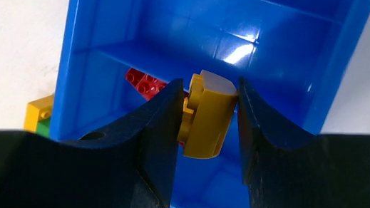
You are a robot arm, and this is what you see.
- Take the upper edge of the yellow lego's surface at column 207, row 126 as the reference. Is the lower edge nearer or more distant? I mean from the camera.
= More distant
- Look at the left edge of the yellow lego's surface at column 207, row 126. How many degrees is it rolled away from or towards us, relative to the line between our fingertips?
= Towards us by 16°
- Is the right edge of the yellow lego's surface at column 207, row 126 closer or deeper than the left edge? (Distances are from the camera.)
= Deeper
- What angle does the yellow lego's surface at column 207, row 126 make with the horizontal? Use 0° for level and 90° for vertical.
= 35°
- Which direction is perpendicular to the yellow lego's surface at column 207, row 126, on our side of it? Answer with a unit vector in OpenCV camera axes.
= [0.15, 0.39, -0.91]
